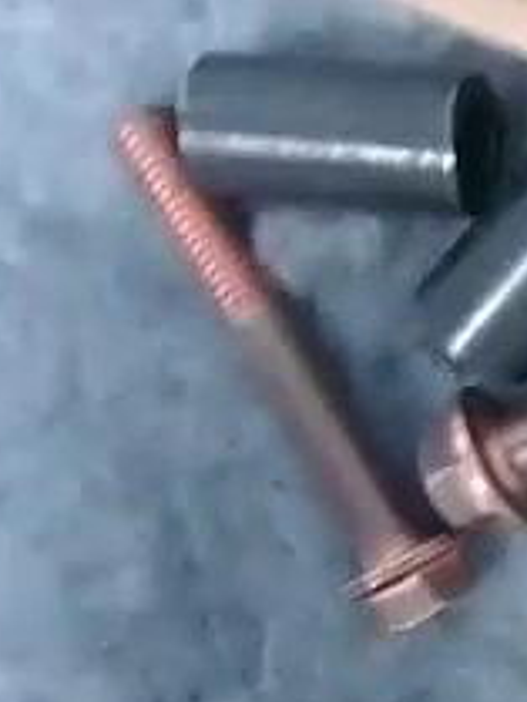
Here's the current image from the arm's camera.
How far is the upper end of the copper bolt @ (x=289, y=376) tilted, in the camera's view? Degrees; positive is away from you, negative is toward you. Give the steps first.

Ends: upper (x=132, y=111); lower (x=433, y=616)
Axis, lower to upper (right, down, forward): x=-0.46, y=-0.87, z=0.14
Result: 7

